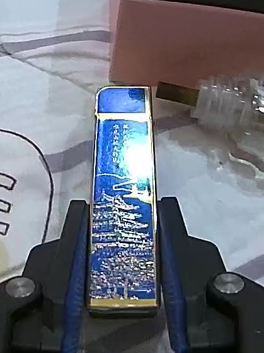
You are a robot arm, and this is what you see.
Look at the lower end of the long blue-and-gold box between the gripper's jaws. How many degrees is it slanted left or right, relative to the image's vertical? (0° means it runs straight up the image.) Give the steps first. Ends: lower [122, 317]; upper [128, 86]
Result: 2° left.
